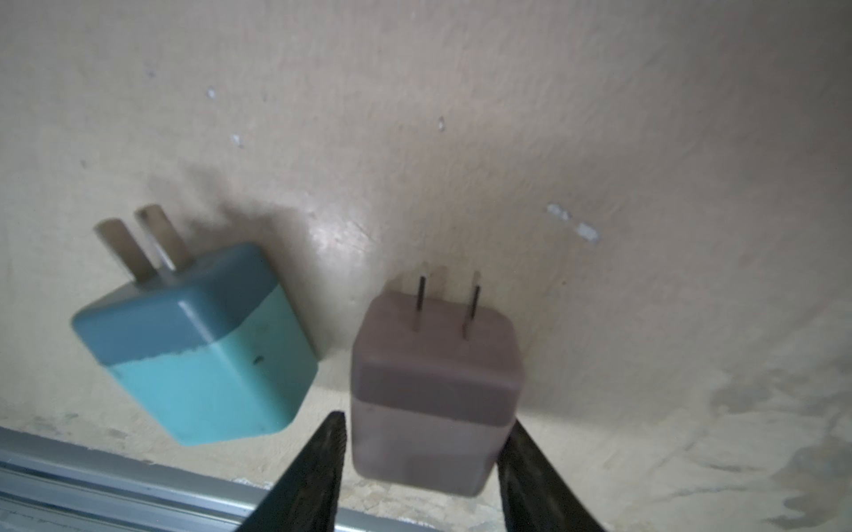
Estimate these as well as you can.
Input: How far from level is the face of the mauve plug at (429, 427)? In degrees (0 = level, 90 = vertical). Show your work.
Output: Normal (right, down, forward): [-0.08, 0.42, -0.91]
Up: [-0.08, 0.43, -0.90]
Result: 1°
